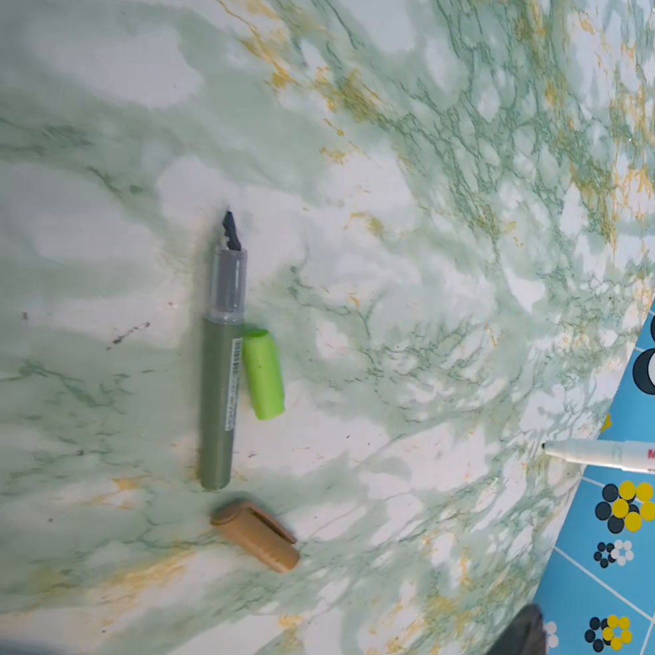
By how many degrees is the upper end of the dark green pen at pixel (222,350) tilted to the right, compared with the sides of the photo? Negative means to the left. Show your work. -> Ends: upper (232,211); lower (213,490)
Result: 4
